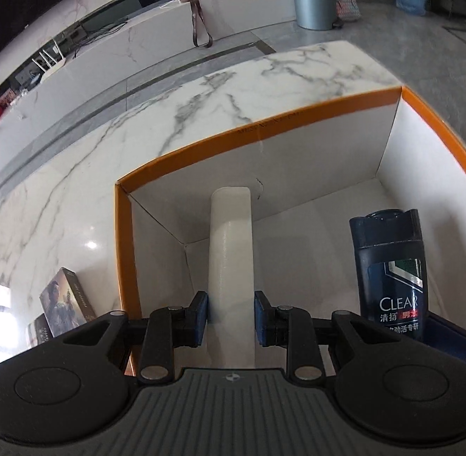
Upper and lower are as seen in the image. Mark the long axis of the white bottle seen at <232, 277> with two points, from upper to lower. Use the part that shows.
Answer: <231, 187> and <233, 368>
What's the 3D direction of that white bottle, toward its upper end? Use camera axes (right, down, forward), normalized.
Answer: [-0.01, -0.89, 0.46]
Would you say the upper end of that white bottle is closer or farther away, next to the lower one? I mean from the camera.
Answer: farther away
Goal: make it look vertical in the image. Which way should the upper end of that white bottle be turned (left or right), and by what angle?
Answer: turn it 1° right
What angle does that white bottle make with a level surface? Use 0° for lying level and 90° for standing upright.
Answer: 1°
